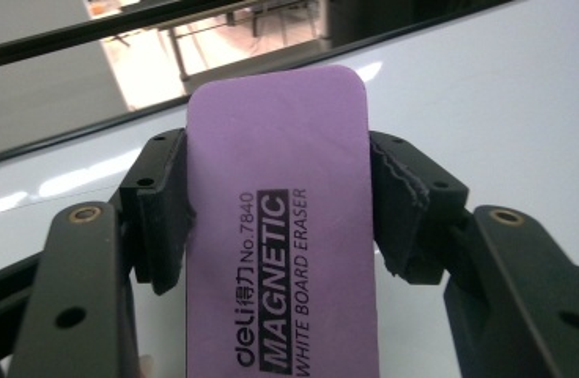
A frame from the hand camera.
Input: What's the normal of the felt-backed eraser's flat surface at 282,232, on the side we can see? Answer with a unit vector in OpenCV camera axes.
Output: [-0.03, -0.06, -1.00]
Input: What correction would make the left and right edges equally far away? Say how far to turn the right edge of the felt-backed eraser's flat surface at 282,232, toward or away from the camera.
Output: Turn it 3 deg away from the camera.
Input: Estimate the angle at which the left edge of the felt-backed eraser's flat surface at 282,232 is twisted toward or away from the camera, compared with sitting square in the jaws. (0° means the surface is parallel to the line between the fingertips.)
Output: 8 deg away.
